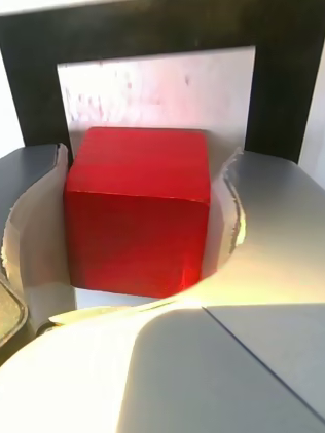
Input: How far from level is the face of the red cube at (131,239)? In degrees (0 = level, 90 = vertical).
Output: 5 degrees
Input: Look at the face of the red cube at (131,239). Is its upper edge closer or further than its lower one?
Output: closer
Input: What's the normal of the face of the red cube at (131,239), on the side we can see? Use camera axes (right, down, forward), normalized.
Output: [0.00, 0.60, -0.80]
